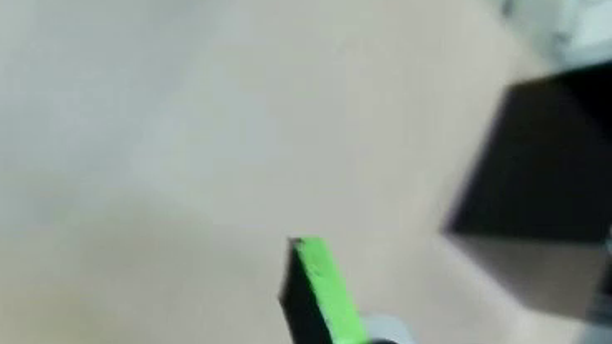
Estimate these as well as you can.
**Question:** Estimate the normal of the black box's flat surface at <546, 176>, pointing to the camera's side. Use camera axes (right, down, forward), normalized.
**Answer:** (-0.79, -0.52, -0.33)

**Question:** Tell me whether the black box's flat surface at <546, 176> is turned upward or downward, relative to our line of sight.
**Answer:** up

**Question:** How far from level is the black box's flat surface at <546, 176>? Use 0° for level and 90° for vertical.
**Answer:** 86°

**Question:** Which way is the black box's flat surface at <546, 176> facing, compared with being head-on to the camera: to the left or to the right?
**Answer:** left

